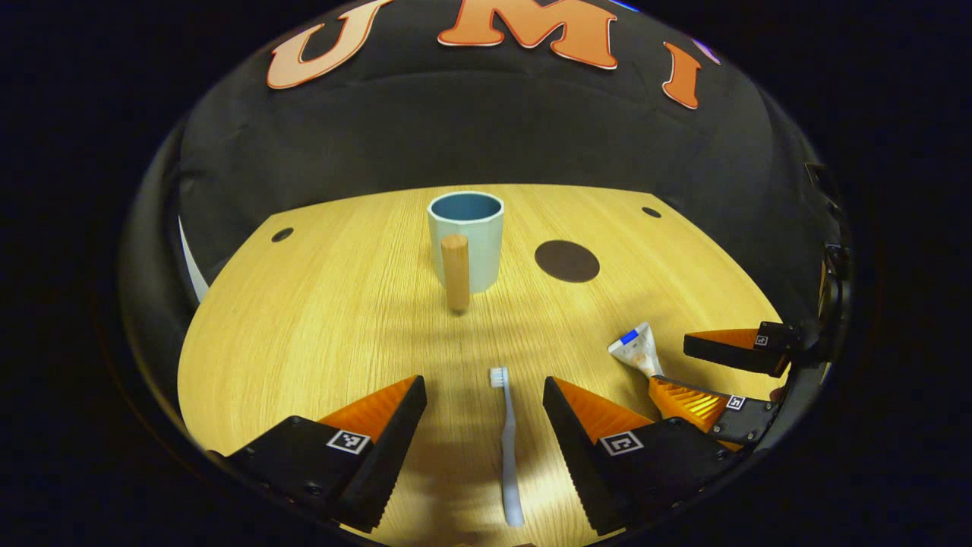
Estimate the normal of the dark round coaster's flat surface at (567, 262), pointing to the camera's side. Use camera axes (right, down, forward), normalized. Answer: (0.03, -0.69, -0.72)
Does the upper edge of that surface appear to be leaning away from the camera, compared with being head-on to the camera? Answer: Yes.
